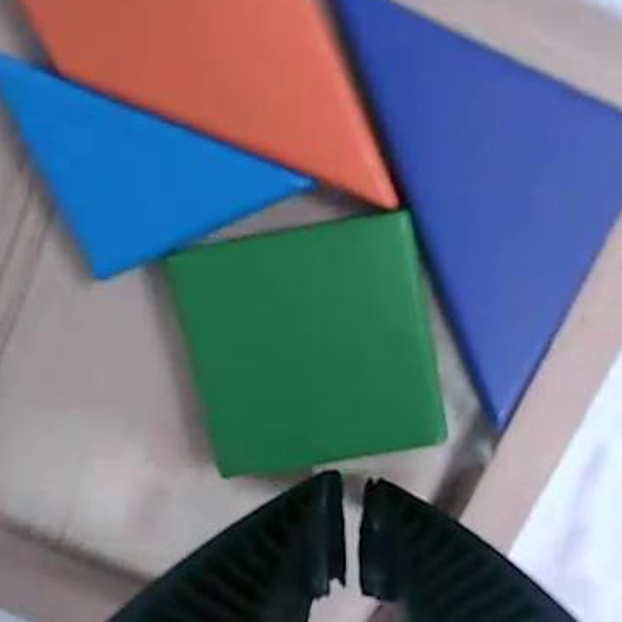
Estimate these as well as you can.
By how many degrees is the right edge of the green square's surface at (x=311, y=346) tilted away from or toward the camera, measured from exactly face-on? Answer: 8 deg toward
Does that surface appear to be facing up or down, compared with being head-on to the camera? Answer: down
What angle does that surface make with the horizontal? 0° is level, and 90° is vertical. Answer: 1 deg
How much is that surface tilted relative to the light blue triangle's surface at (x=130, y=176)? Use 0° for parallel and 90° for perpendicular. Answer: 2 deg
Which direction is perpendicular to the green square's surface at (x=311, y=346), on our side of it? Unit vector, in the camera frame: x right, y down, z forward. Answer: [-0.13, 0.20, -0.97]
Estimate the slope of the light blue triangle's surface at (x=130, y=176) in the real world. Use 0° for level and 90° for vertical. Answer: 2 deg
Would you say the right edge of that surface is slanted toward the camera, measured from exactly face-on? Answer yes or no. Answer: yes
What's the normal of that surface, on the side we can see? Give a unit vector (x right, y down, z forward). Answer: [-0.15, 0.23, -0.96]
